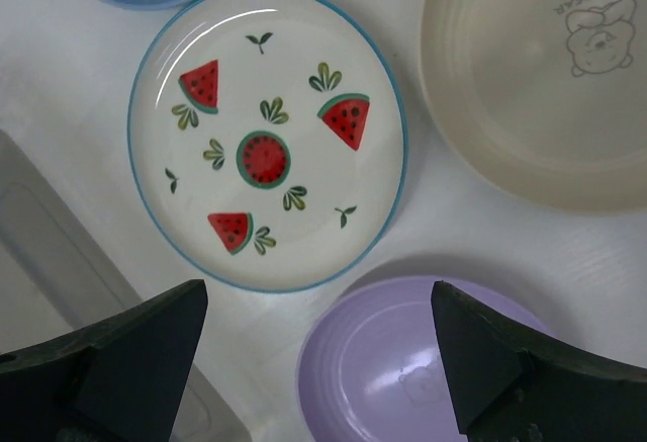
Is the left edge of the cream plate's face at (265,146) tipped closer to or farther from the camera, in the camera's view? farther
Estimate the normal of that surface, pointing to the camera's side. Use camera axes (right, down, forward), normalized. (-0.28, 0.22, -0.94)
